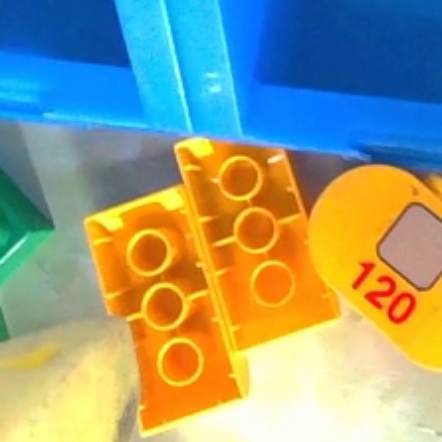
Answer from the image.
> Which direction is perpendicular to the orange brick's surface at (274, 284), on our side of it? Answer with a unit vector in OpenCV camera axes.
[-0.30, -0.05, -0.95]
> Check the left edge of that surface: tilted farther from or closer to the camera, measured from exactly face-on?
farther
